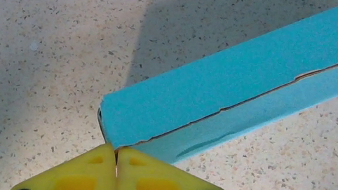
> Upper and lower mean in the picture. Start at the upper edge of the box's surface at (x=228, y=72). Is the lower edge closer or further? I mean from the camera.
Closer.
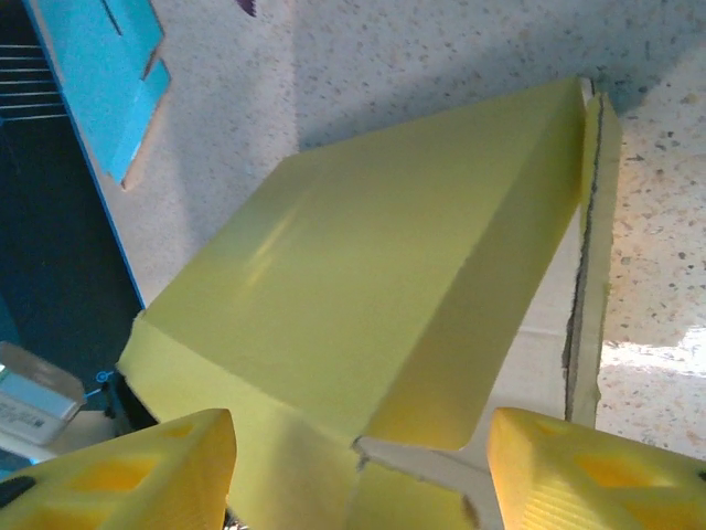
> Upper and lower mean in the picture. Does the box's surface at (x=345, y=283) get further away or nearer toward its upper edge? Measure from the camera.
Further away.
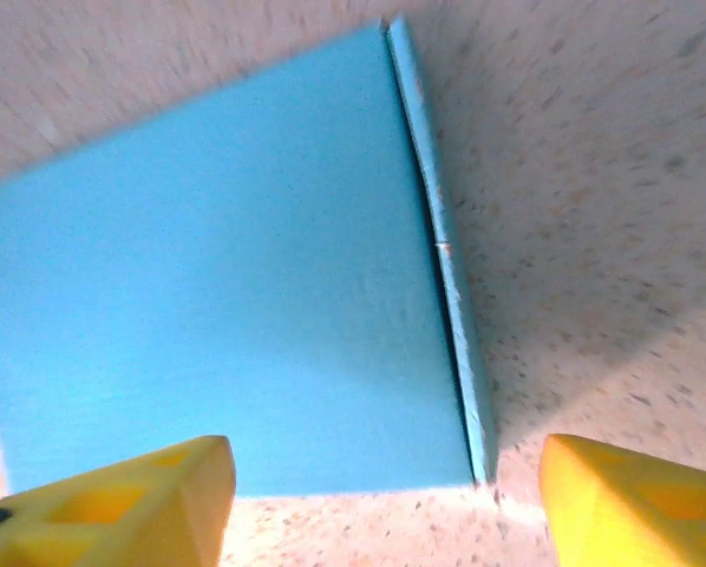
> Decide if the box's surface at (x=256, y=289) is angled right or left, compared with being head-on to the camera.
Left.
